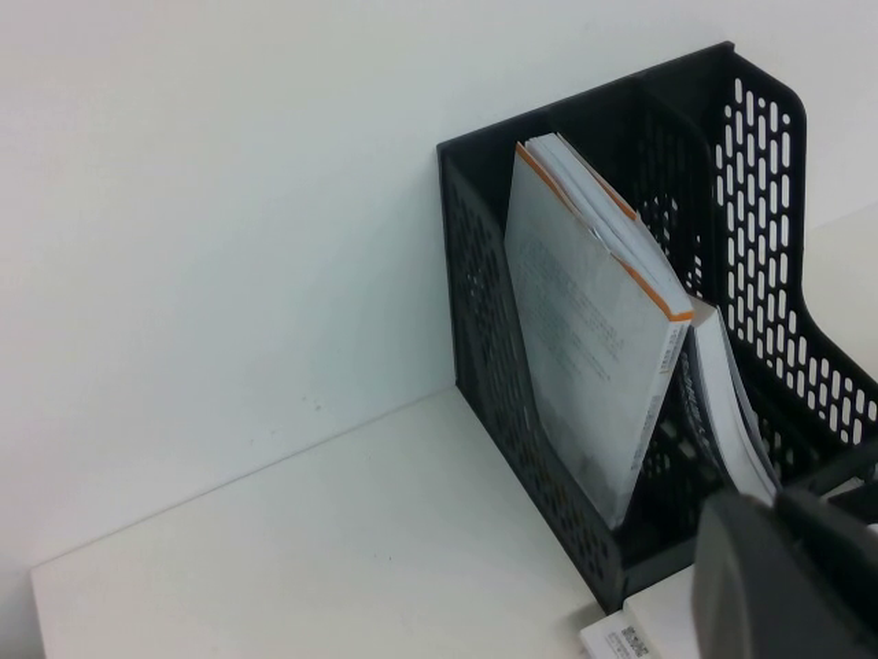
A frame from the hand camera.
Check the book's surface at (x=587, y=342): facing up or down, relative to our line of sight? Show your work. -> Normal (right, down, forward): (-0.90, 0.31, -0.30)
Result: Down.
